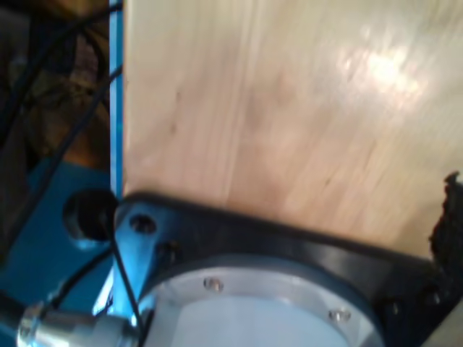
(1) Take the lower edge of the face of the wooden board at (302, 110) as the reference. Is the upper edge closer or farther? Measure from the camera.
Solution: closer
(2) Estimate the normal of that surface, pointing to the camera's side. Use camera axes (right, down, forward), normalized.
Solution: x=-0.15, y=0.61, z=-0.78
